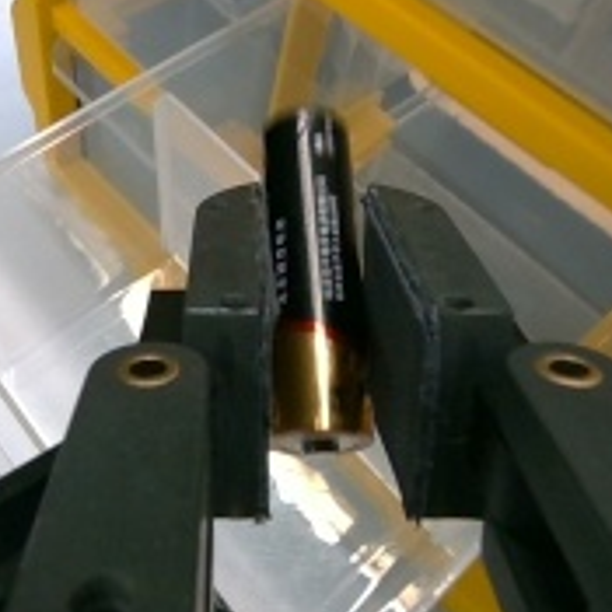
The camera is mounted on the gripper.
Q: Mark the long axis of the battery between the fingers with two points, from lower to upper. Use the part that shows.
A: [323, 453] and [311, 106]
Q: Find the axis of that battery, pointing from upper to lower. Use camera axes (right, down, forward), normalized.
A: x=0.02, y=0.94, z=-0.33
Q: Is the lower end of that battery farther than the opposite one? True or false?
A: False
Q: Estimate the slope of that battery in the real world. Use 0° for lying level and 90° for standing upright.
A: 11°
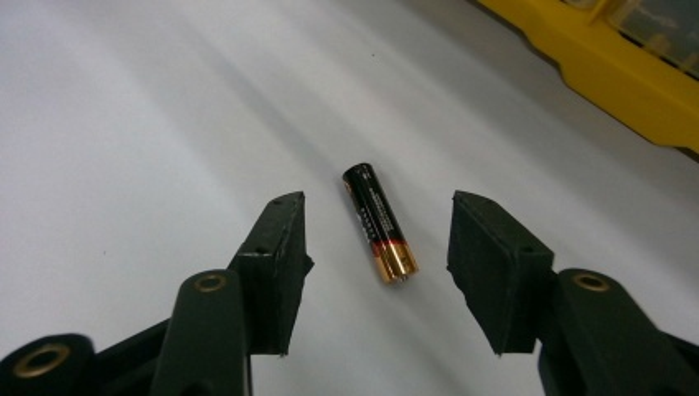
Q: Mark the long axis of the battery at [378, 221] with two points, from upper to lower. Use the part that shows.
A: [355, 165] and [402, 280]
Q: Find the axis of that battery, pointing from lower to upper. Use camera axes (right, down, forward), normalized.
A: x=-0.34, y=-0.89, z=0.31
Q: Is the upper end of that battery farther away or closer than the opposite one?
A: Farther away
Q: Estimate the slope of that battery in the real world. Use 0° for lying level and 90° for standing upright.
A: 5°
